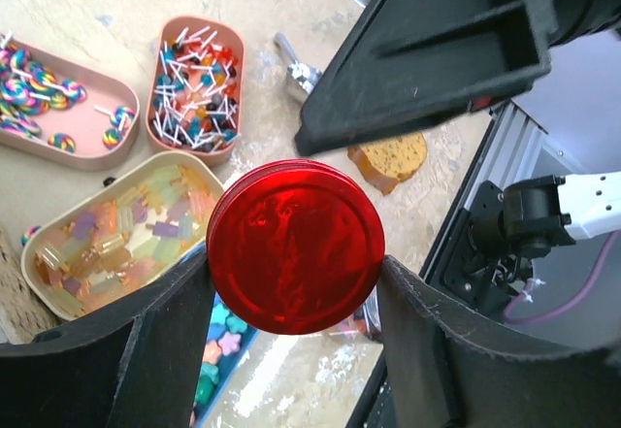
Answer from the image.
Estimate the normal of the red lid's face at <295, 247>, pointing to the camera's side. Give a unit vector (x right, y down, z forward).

[0.13, 0.26, -0.96]

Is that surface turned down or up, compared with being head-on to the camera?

Down.

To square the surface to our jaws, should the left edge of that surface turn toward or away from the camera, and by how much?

Turn it 8° away from the camera.

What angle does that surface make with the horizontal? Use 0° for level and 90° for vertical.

34°.

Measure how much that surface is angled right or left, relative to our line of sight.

6° right.

